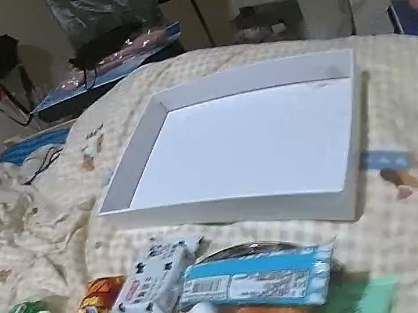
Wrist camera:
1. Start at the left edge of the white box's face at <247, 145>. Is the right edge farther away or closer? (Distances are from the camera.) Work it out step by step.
Normal (right, down, forward): x=-0.52, y=-0.61, z=-0.60
Result: Closer.
